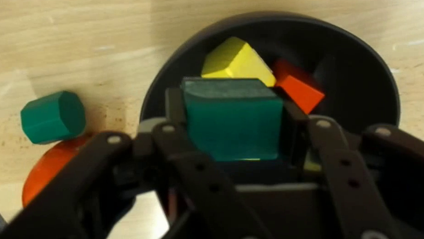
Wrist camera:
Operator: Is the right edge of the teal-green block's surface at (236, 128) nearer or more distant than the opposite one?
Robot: more distant
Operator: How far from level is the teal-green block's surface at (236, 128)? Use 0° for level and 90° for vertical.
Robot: 17 degrees
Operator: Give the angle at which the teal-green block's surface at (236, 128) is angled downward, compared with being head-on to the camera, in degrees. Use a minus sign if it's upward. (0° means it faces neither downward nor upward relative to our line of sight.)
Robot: 19
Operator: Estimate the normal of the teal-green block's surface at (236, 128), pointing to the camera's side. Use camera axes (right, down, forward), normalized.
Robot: [0.12, 0.30, -0.95]
